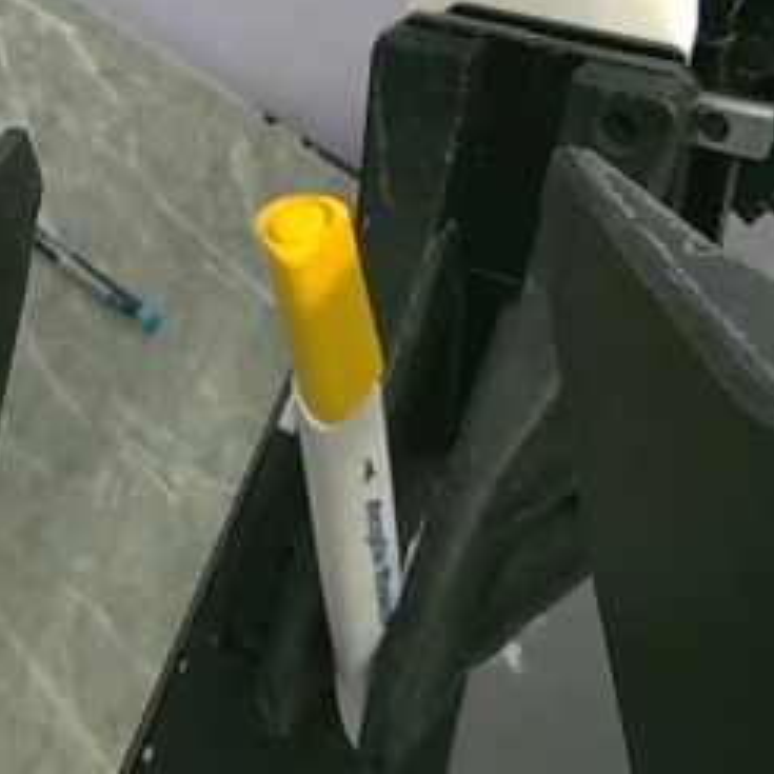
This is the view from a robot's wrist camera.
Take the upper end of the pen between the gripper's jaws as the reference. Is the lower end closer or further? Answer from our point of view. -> further
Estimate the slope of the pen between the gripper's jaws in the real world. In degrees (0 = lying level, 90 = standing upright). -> 56 deg
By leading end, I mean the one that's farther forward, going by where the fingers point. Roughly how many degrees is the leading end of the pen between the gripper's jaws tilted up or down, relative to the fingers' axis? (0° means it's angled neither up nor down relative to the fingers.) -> up by 70 deg
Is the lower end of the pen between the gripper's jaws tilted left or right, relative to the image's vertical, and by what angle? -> right by 6 deg
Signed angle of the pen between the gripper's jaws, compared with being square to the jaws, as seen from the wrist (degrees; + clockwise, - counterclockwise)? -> -5
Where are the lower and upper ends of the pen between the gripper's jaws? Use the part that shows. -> (375, 740) and (316, 193)
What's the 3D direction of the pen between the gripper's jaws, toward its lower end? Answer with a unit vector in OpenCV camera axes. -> x=0.05, y=0.69, z=0.72
